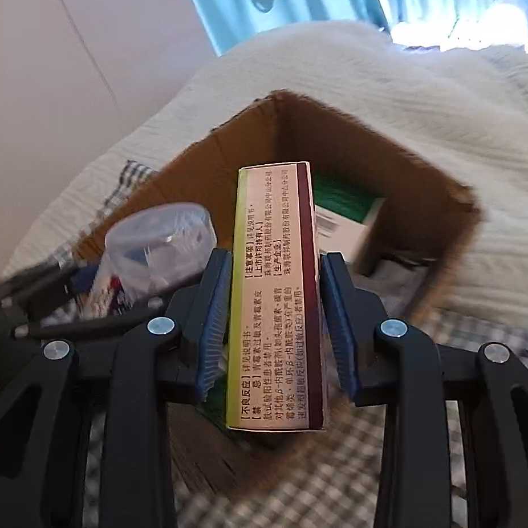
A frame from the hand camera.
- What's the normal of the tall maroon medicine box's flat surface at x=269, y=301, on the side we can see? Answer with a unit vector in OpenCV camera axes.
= (-0.24, -0.41, -0.88)
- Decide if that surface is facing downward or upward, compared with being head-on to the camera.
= Upward.
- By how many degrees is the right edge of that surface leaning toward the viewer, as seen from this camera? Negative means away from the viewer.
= 14
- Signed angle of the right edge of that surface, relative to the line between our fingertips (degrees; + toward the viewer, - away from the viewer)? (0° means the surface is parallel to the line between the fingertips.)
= 13
